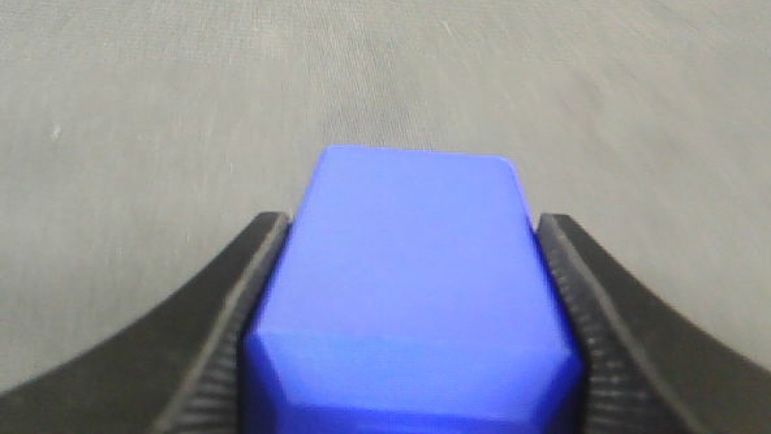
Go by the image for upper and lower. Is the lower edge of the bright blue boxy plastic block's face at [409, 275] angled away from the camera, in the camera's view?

no

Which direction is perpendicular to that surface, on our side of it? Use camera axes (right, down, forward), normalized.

x=0.05, y=-0.91, z=-0.42

